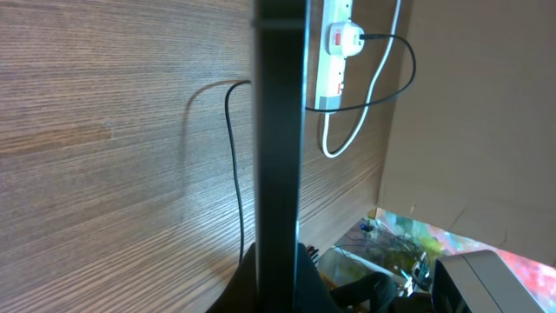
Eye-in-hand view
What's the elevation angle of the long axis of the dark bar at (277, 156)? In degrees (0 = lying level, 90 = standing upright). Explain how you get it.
Ends: upper (280, 0); lower (273, 311)
Axis, lower to upper (right, down, forward): (0.02, -0.94, -0.34)
Up: (0.75, 0.25, -0.61)
Result: 1 degree
